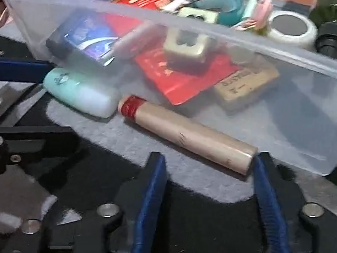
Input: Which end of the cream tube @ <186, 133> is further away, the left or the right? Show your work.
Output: Ends: left <121, 100>; right <252, 164>
Axis, right to left (right, down, forward): (-0.79, -0.39, 0.47)
Result: Left
